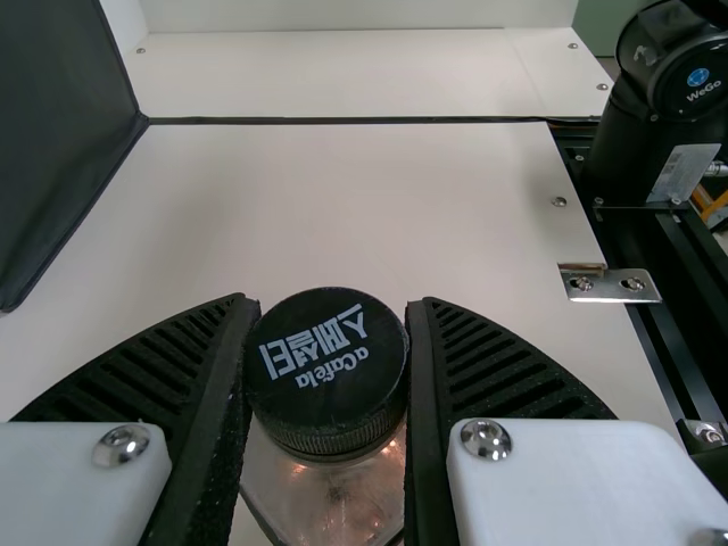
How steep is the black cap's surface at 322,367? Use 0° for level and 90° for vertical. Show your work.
Normal (right, down, forward): (-0.05, -0.61, -0.79)
Up: (-0.02, -0.67, -0.75)
Result: 4°.
